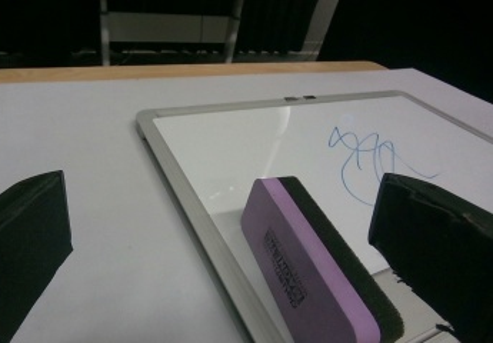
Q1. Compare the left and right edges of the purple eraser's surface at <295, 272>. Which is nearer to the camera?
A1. The right edge.

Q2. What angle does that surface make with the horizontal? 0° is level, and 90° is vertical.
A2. 86°.

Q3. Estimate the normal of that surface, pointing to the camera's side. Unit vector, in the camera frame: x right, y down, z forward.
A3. (-0.89, 0.02, -0.46)

